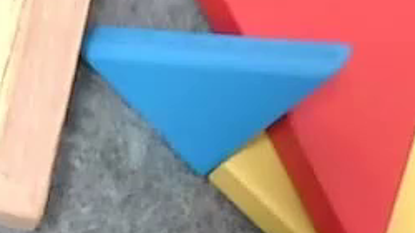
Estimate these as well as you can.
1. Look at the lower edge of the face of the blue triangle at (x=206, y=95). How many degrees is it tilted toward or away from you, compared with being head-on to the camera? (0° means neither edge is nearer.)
32 degrees away
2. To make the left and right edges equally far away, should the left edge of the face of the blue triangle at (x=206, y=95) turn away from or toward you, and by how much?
turn it 25 degrees toward me
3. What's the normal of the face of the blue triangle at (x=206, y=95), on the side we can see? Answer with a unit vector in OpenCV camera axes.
(-0.36, 0.52, -0.78)
